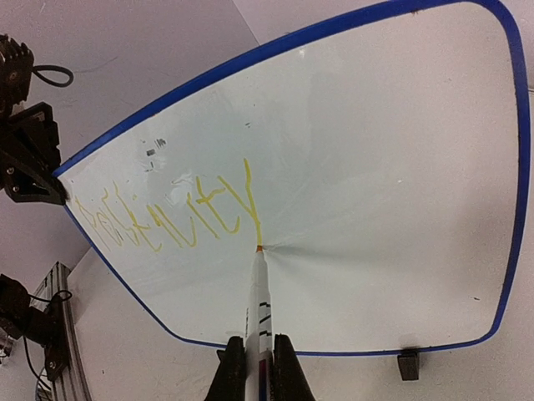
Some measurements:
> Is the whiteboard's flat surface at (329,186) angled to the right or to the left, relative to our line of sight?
left
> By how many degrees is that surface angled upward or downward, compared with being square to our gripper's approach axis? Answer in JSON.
{"direction": "down", "degrees": 10}
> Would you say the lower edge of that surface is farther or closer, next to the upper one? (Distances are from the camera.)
farther
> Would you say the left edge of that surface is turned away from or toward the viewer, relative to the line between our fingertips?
away
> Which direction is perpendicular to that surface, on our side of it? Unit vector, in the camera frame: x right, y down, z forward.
[-0.30, 0.56, -0.77]
